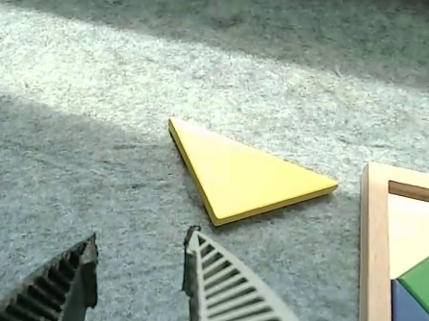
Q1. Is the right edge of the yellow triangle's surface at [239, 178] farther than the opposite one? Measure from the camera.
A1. Yes.

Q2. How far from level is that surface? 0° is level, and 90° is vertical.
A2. 1°.

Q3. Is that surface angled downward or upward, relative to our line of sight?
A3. Upward.

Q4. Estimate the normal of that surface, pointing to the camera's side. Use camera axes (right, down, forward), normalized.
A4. x=0.18, y=-0.54, z=-0.82

